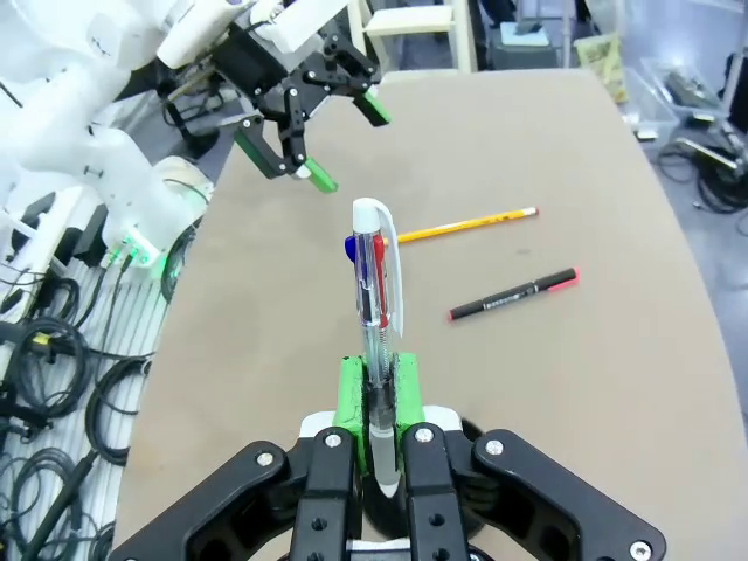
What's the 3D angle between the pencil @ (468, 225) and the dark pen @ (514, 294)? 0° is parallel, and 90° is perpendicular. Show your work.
Ends: right (538, 211); left (398, 239)
Axis, left to right (right, down, forward): (0.97, -0.21, -0.12)
Other ends: right (580, 273); left (448, 315)
Other axis, left to right: (0.96, -0.29, -0.05)
Result: 6°.
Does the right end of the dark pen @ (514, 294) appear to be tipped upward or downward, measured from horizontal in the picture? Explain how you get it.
Ends: right (580, 273); left (448, 315)
Result: Up.
